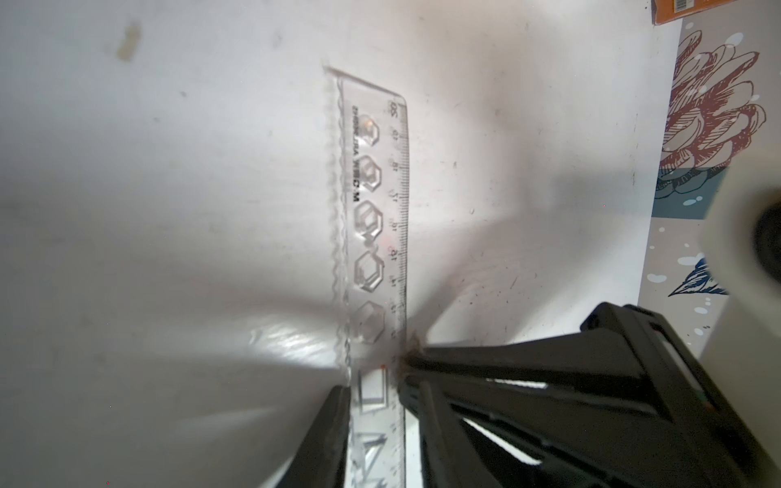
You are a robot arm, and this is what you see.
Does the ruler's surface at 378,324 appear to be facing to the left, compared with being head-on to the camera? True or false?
False.
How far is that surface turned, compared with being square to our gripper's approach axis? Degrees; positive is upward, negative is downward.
18
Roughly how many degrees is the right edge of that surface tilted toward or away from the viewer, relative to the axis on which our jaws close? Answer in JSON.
{"direction": "away", "degrees": 36}
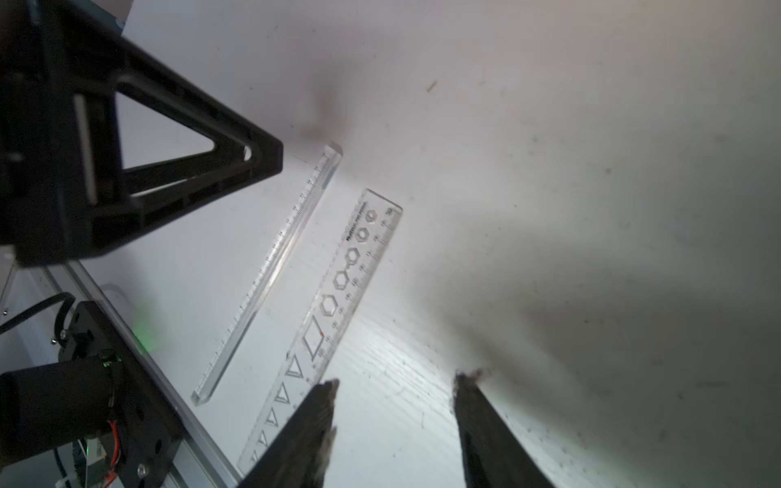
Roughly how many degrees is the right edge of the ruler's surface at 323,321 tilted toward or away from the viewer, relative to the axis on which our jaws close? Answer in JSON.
{"direction": "toward", "degrees": 22}
